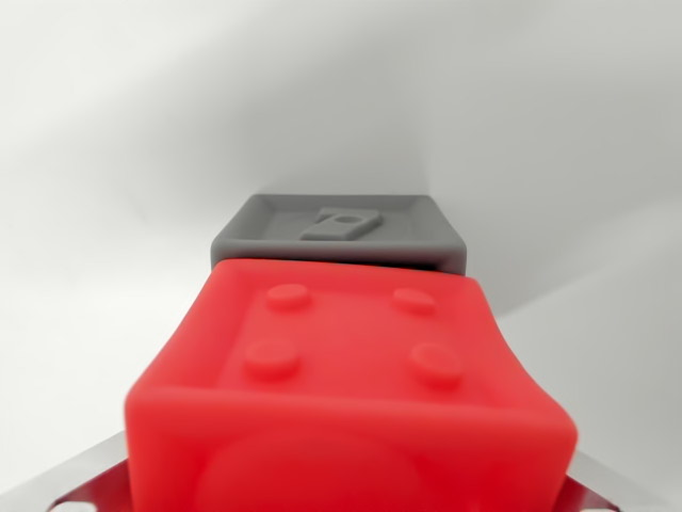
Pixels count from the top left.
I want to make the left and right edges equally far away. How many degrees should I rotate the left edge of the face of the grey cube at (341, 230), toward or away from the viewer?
turn it 1 degree toward the viewer
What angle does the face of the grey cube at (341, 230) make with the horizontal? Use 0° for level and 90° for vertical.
89 degrees
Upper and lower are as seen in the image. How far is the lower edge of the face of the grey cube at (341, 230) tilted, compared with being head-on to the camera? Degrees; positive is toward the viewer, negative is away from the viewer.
76
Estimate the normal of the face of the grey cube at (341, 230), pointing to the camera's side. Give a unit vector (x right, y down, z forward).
x=-0.01, y=-0.96, z=-0.29
